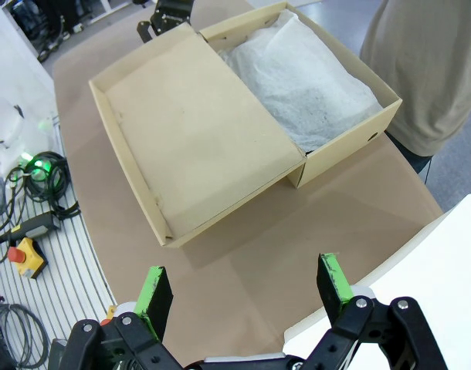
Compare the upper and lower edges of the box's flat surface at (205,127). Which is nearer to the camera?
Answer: the lower edge
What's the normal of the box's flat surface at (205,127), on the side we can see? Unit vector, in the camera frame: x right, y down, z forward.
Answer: (-0.11, -0.27, -0.96)
